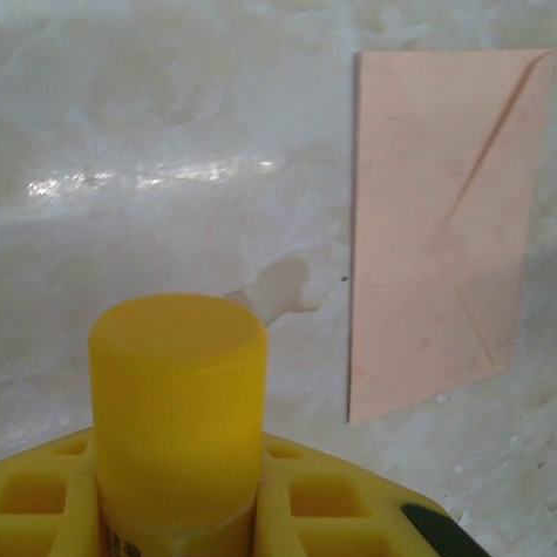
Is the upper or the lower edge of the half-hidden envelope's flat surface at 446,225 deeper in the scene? lower
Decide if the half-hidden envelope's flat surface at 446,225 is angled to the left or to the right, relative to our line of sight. right
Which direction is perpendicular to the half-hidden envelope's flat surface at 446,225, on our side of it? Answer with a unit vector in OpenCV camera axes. [0.56, 0.21, -0.80]
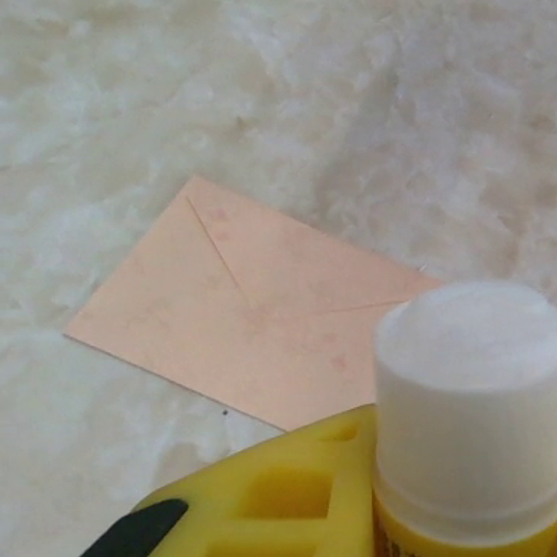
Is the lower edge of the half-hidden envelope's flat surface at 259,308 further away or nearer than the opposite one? nearer
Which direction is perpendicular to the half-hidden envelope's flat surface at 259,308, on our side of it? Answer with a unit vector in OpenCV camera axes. [-0.01, -0.48, -0.88]
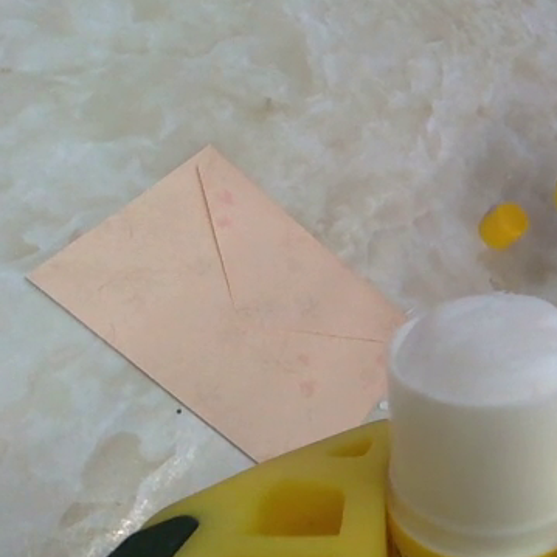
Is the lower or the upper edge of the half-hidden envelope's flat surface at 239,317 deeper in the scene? upper
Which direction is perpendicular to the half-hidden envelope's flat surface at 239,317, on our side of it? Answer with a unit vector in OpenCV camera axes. [0.26, -0.37, -0.89]
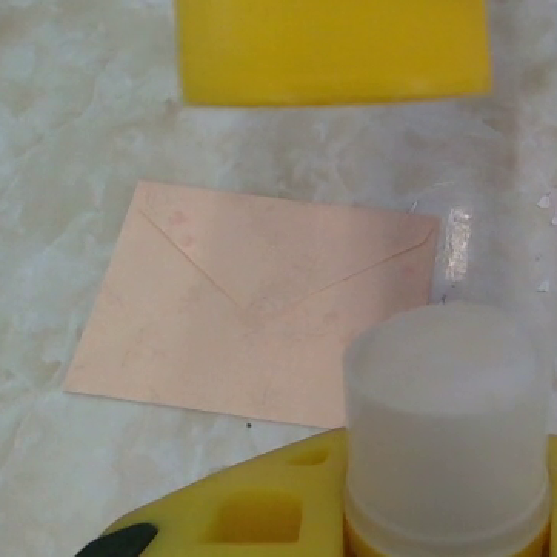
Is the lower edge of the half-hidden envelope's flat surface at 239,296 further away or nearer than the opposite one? nearer
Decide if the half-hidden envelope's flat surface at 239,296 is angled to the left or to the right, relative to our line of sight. left
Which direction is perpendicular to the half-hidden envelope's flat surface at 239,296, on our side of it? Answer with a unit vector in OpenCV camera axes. [-0.22, -0.36, -0.91]
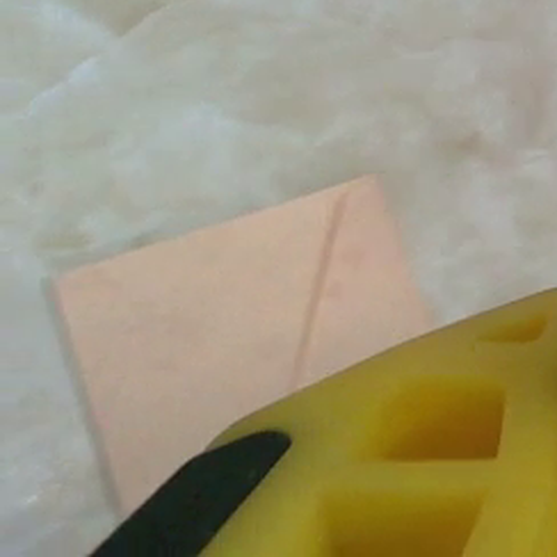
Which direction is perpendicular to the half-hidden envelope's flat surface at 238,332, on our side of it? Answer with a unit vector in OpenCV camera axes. [0.33, -0.19, -0.93]
